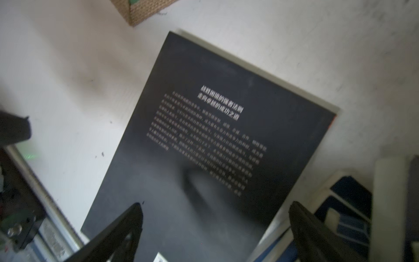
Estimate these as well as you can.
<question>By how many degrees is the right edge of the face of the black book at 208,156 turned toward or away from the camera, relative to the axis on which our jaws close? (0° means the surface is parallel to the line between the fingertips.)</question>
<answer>15° toward</answer>
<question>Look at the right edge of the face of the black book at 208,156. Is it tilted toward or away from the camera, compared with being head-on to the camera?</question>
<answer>Toward</answer>
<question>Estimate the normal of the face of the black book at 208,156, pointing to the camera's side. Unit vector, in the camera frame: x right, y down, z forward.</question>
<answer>x=-0.28, y=0.01, z=-0.96</answer>
